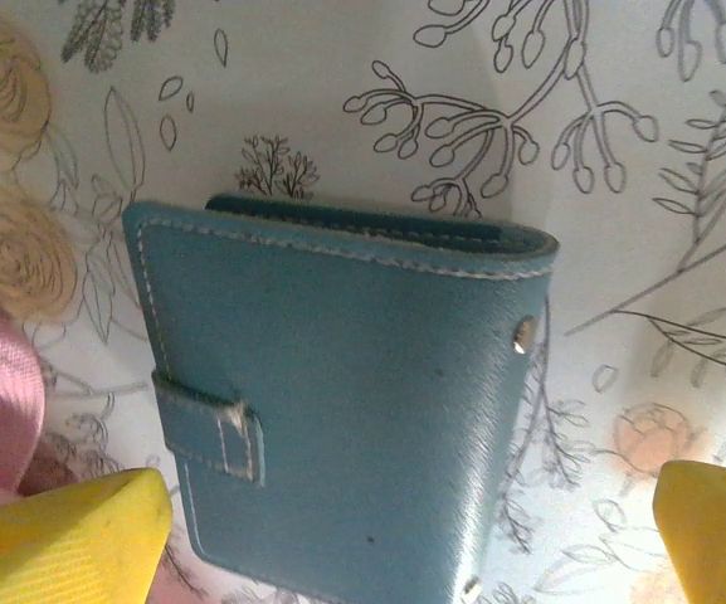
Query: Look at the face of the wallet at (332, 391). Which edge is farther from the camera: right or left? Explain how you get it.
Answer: Normal (right, down, forward): (-0.28, 0.44, -0.85)
Result: left
